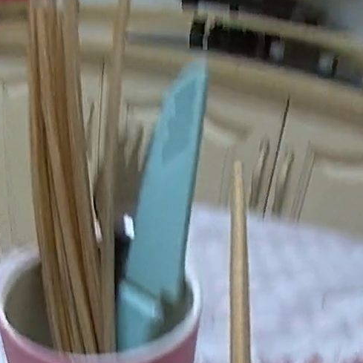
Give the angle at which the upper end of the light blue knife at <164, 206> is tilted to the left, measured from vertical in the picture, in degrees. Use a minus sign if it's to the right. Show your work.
Ends: upper <195, 60>; lower <140, 354>
Result: -11

